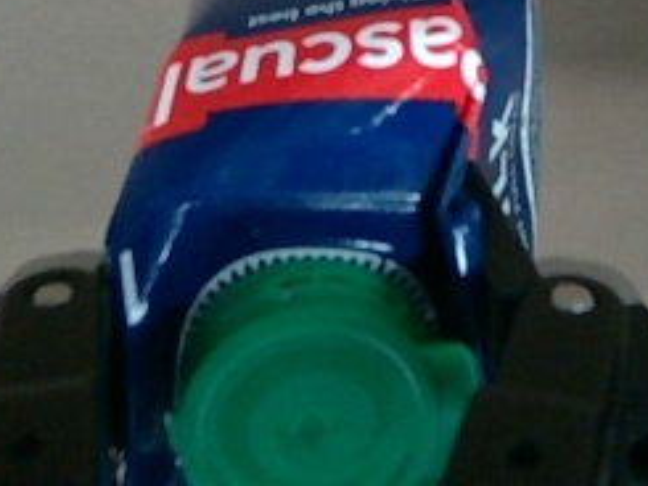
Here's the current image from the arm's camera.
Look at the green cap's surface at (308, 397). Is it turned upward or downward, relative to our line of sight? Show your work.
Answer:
Normal (right, down, forward): [-0.01, 0.51, -0.86]
Result: downward
